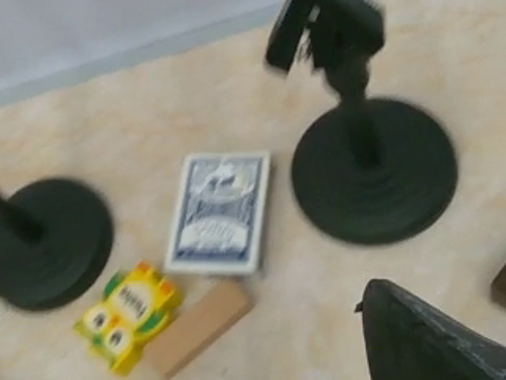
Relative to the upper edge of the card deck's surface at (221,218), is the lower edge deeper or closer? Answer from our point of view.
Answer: Closer
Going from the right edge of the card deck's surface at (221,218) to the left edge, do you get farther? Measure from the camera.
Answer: Yes
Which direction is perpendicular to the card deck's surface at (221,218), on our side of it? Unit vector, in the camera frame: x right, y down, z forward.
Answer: x=-0.27, y=-0.47, z=-0.84
